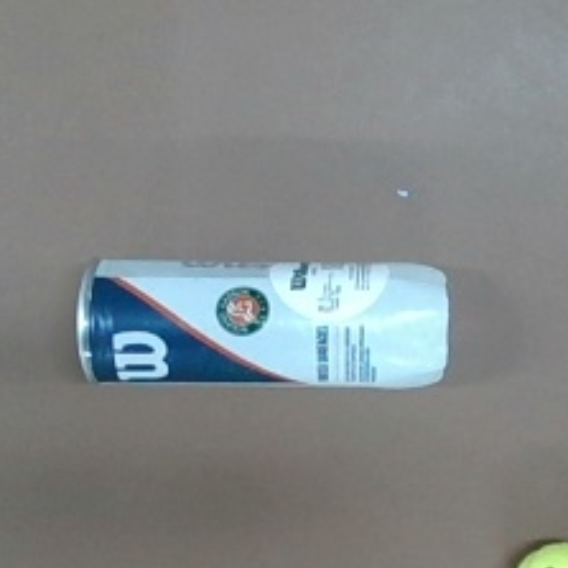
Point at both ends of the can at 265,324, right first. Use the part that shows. 447,330 and 77,317
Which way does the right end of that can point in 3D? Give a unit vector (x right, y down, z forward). [1.00, 0.03, -0.07]
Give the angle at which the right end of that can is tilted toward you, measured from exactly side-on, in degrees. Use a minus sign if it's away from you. 5
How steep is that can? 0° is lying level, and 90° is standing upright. 2 degrees.
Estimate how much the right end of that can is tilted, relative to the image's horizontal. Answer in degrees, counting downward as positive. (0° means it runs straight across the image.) 2
